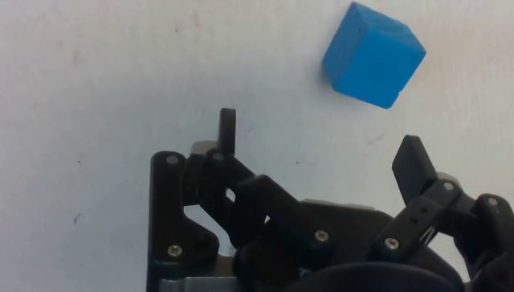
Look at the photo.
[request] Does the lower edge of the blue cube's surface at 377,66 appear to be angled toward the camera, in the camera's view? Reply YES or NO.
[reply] NO
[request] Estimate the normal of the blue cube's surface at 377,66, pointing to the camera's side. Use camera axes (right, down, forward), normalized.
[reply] [0.05, 0.57, -0.82]
